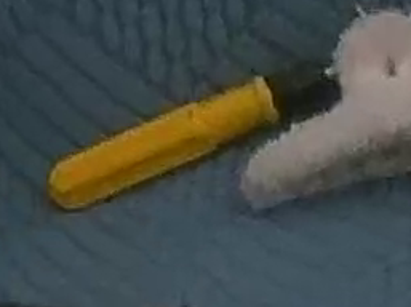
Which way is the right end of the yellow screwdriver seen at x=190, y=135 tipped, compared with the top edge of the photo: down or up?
Up.

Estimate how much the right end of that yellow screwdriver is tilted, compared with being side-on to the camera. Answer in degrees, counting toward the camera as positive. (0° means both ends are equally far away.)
6

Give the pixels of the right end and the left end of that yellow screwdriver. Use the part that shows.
x=335, y=76 and x=46, y=196

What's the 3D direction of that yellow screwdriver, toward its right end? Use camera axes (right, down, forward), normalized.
x=0.92, y=-0.38, z=-0.10

